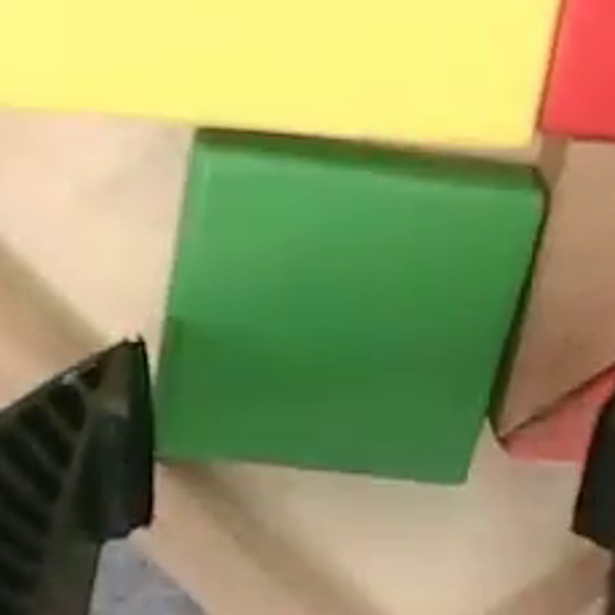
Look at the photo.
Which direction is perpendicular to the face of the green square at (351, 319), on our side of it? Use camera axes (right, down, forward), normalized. [0.11, 0.49, -0.86]
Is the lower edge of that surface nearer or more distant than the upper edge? more distant
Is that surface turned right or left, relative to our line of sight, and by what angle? 10 deg right
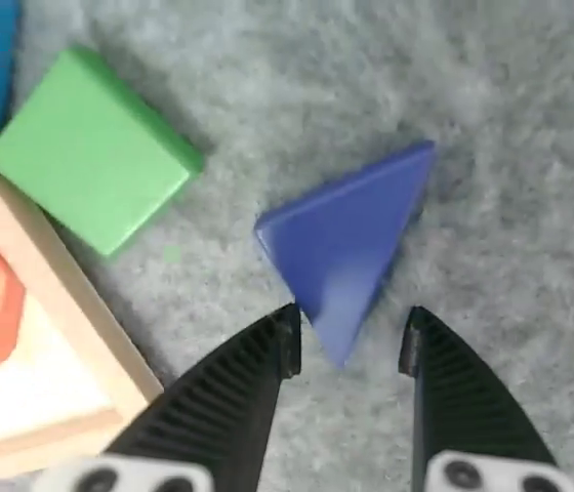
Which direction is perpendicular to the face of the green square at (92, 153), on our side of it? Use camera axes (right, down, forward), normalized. [-0.12, 0.45, -0.88]
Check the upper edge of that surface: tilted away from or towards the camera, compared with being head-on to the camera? towards the camera
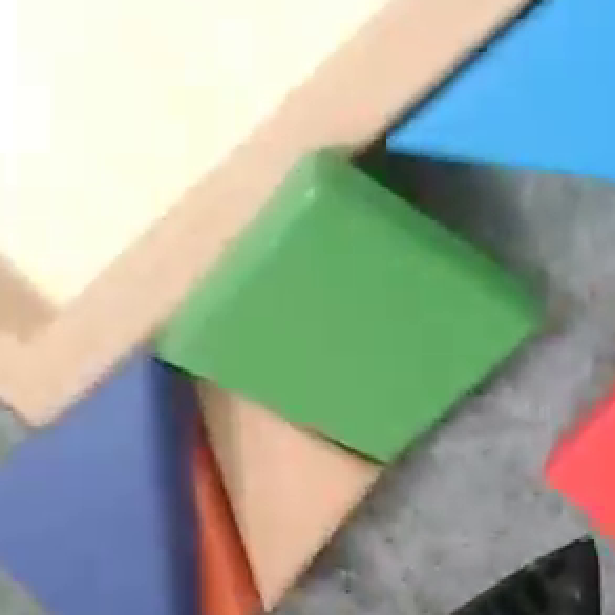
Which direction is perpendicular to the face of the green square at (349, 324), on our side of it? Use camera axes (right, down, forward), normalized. [-0.10, 0.56, -0.83]
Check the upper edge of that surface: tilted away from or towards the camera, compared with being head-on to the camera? towards the camera
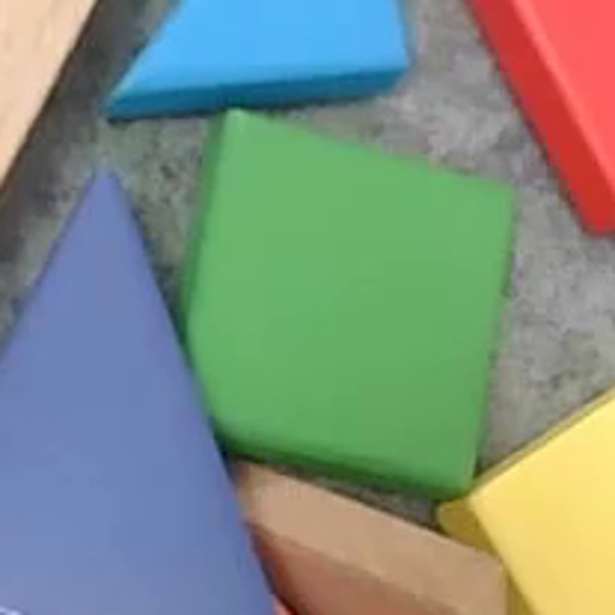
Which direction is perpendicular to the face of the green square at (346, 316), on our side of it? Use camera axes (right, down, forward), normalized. [0.35, -0.27, -0.90]
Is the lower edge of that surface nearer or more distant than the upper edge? nearer
